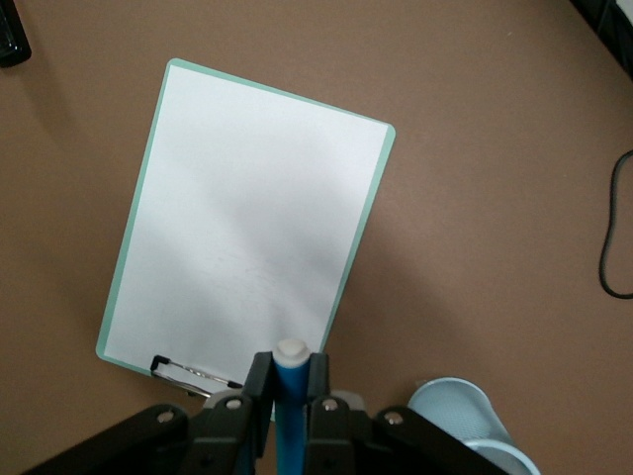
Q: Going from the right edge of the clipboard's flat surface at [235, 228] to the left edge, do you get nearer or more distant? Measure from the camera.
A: more distant
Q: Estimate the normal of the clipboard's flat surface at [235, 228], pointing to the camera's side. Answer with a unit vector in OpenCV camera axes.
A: [-0.10, 0.10, -0.99]
